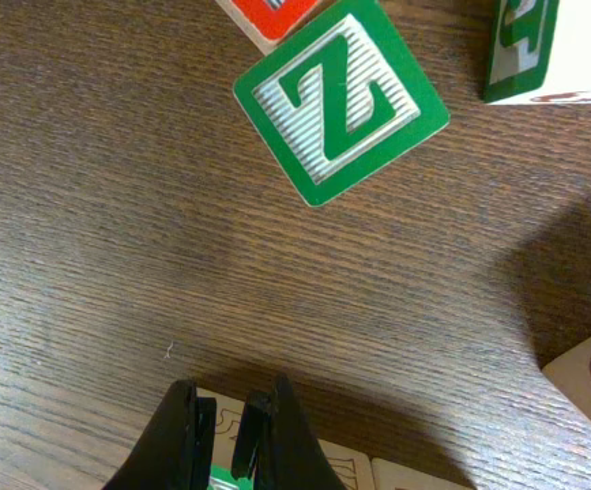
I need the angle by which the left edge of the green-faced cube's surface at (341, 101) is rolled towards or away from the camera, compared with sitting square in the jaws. away from the camera by 14°
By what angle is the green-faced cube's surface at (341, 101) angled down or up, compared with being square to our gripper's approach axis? up by 11°
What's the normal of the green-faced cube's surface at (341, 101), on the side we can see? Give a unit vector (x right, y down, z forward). x=-0.05, y=0.22, z=-0.97
